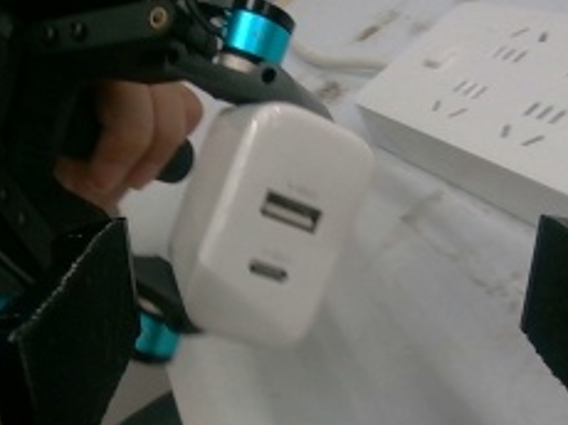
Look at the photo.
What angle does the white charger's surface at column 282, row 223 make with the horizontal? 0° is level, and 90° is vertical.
64 degrees

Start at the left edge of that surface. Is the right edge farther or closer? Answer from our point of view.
farther

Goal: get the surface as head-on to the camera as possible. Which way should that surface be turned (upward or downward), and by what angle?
turn it 6 degrees upward

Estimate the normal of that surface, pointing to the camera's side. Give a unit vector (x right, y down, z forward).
(0.18, 0.09, -0.98)

